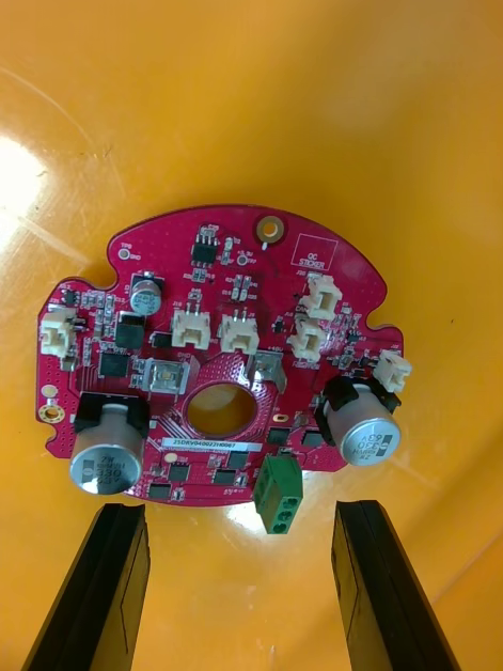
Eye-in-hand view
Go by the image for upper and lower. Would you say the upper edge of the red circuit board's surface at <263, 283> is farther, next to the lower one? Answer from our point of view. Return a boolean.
false

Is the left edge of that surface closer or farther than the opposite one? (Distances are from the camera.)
closer

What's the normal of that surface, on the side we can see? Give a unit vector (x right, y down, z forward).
x=0.17, y=0.49, z=-0.85

